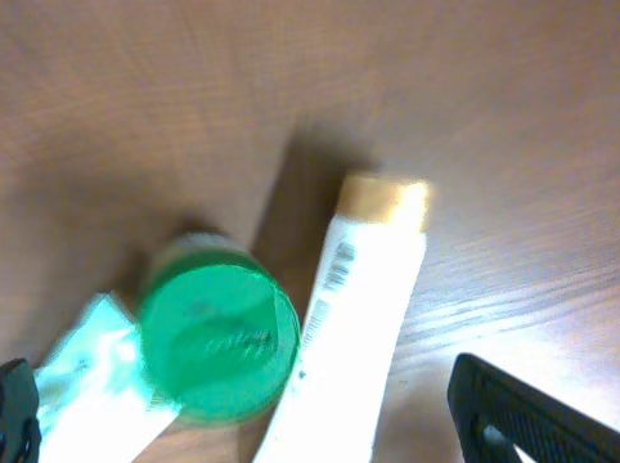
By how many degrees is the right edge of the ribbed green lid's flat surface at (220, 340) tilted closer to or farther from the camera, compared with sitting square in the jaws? farther by 10°
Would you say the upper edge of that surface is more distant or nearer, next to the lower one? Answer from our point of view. nearer
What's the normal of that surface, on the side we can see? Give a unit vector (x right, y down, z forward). x=0.32, y=0.13, z=-0.94
